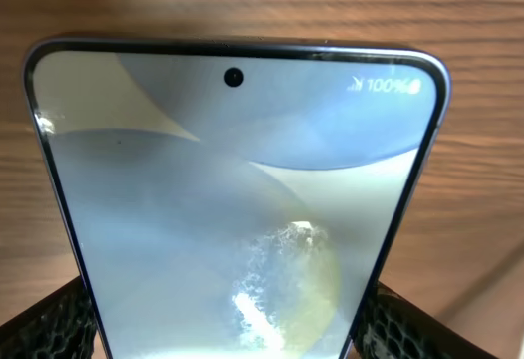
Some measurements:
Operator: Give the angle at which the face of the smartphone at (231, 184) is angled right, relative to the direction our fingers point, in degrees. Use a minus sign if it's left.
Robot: -1
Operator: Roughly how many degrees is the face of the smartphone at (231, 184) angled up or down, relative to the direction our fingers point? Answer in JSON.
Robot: {"direction": "down", "degrees": 3}
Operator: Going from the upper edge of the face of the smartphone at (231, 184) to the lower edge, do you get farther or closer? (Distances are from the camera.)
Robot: Farther.
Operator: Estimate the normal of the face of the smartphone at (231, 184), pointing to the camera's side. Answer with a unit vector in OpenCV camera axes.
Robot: x=0.05, y=0.48, z=-0.88
